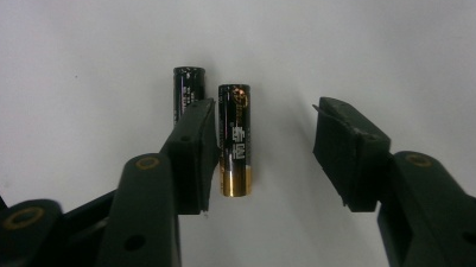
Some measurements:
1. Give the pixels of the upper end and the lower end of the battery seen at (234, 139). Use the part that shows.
(233, 84) and (236, 196)
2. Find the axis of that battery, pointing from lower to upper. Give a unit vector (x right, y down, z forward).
x=-0.03, y=-1.00, z=-0.08
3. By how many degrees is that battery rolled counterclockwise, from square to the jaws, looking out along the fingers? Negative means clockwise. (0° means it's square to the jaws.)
2
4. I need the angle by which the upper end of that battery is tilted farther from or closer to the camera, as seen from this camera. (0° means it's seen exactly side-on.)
closer by 7°
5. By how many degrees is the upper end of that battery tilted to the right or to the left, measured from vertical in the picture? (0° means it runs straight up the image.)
left by 2°
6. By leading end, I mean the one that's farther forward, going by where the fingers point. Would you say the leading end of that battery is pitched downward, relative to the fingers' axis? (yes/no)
no
